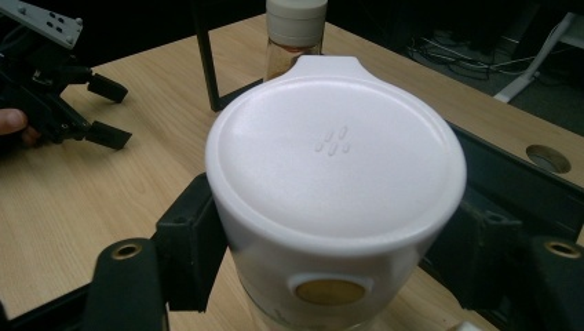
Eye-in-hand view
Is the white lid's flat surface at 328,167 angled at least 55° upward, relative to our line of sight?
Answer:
No.
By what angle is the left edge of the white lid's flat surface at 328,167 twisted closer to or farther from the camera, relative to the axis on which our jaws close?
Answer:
Farther by 1°.
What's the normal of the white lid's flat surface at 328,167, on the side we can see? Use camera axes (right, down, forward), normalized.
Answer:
(-0.01, -0.62, -0.79)
